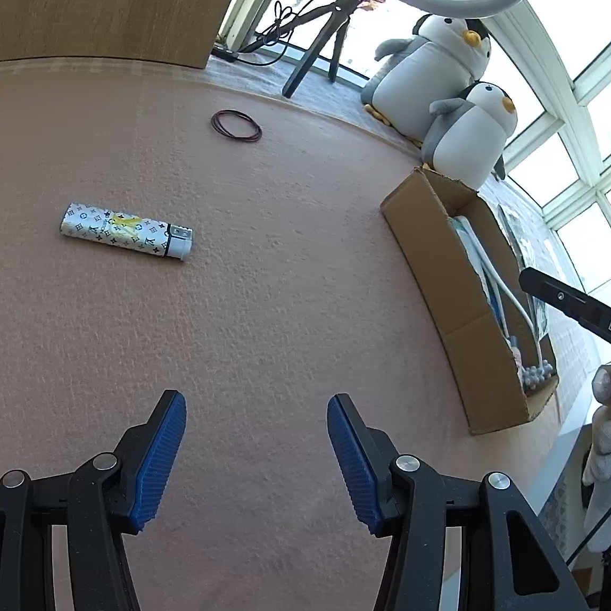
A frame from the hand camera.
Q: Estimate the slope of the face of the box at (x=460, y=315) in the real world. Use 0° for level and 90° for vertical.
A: 87°
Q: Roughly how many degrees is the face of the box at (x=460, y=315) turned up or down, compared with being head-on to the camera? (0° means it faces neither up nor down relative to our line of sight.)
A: Down by 9°
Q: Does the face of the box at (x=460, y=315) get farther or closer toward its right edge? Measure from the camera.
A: Closer
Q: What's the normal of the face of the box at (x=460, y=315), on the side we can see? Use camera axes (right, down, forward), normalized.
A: [-0.83, 0.12, -0.55]
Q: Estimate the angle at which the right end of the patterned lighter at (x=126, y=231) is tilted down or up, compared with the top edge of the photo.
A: Down by 13°
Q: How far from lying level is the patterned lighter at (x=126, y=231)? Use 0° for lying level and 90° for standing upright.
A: 0°
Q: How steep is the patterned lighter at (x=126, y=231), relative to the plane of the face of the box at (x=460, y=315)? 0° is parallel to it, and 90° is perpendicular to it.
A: 70°
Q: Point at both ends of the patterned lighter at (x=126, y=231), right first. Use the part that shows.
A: (x=191, y=246) and (x=62, y=217)
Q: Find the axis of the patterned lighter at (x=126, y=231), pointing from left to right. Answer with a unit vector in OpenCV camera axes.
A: [0.86, 0.21, 0.46]
